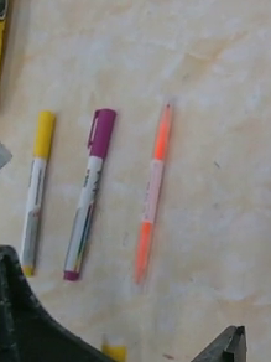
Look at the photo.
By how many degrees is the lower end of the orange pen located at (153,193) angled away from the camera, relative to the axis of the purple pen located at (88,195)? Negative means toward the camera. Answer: -1
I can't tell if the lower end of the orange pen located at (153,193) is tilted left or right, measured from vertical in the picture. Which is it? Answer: left
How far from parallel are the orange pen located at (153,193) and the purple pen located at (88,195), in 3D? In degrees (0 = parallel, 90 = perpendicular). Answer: 2°
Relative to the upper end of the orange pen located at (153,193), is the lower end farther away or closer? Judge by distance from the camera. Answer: closer
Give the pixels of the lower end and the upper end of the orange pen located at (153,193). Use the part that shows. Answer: (138,283) and (168,100)
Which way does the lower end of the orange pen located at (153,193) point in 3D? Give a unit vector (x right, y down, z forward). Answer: (-0.18, 0.95, -0.26)
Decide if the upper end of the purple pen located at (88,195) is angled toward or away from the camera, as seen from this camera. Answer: away
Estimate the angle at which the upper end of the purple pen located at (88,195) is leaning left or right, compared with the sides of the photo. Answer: right by 12°
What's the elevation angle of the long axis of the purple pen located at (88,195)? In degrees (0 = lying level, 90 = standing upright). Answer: 0°
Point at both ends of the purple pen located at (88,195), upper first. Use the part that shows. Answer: (107,108) and (69,280)
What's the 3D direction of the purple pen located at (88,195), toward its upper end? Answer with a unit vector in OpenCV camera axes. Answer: (0.21, -0.95, 0.25)
